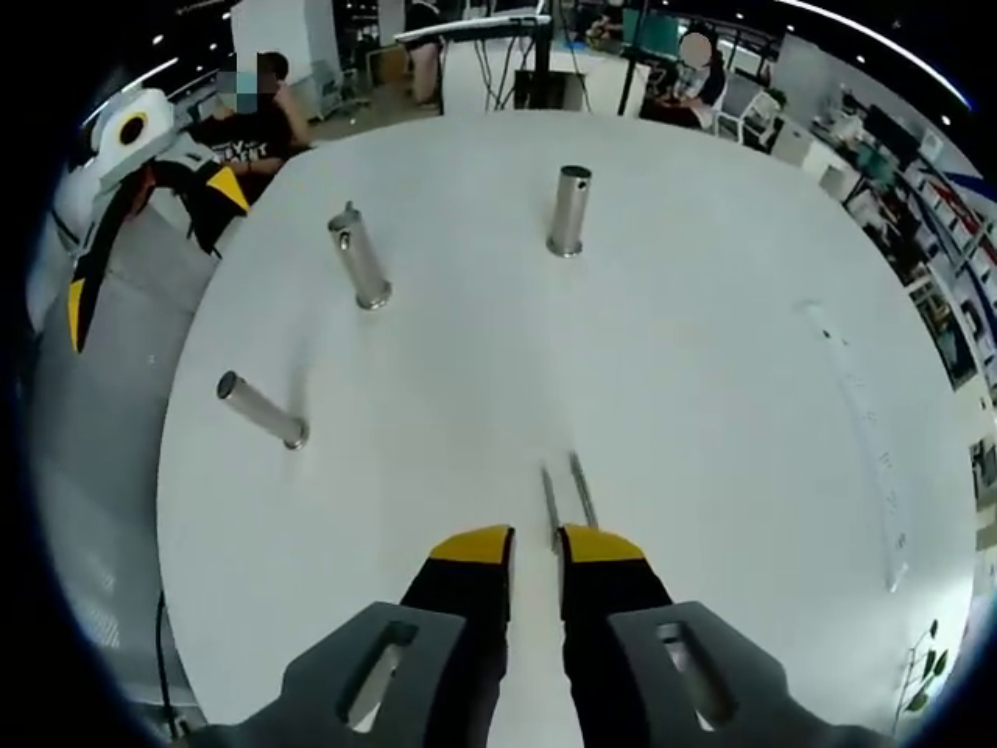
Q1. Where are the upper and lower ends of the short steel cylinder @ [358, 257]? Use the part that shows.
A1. [338, 207] and [379, 307]

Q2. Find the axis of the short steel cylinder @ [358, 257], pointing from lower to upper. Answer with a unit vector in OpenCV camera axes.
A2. (-0.02, -0.47, -0.88)

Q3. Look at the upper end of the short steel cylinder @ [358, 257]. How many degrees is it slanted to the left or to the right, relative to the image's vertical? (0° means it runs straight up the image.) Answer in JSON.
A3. {"direction": "left", "degrees": 22}

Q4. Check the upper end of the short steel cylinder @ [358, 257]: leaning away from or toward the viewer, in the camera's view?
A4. toward

